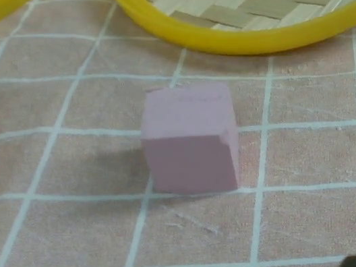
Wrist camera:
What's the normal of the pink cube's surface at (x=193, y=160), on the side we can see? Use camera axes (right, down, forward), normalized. x=-0.12, y=0.66, z=-0.74
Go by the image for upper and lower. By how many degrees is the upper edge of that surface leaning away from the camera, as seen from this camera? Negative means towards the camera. -44
